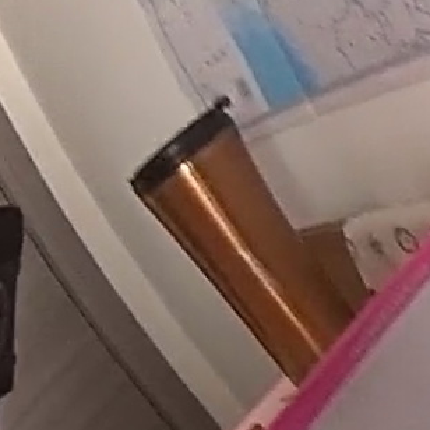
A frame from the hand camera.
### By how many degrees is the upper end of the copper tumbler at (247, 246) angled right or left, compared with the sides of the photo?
left by 34°

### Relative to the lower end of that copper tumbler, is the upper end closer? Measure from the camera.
yes

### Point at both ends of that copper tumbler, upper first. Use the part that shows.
(175, 135) and (326, 355)

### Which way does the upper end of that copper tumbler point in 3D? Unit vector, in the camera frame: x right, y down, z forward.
[-0.59, -0.78, -0.21]

